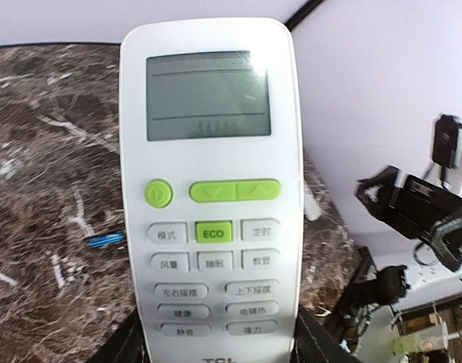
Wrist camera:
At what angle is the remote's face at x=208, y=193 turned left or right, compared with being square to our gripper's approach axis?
right by 2 deg
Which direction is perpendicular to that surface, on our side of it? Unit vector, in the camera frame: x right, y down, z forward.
(0.09, 0.09, -0.99)
